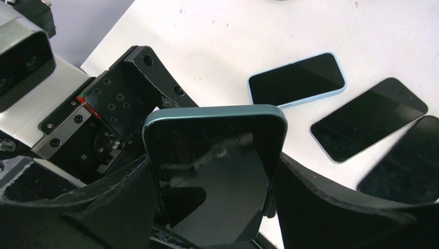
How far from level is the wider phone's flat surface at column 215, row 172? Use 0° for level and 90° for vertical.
53°

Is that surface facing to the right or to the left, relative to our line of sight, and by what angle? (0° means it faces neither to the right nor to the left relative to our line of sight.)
to the right by 3°

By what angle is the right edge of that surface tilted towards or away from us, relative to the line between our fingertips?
away from us by 3°

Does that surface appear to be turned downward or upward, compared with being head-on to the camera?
downward

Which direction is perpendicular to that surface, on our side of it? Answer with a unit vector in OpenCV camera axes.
x=0.05, y=0.51, z=-0.86

